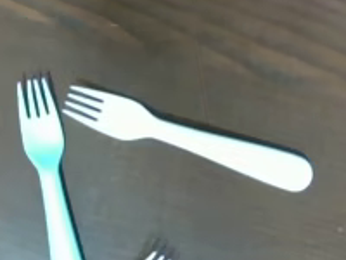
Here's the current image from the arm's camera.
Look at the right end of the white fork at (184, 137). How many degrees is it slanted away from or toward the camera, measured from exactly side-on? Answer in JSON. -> {"direction": "away", "degrees": 7}
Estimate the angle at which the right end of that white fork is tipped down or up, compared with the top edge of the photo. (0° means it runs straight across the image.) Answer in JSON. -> {"direction": "down", "degrees": 18}
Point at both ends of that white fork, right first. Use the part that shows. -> (312, 178) and (66, 100)
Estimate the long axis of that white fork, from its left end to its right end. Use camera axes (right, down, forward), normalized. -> (0.95, 0.30, 0.10)
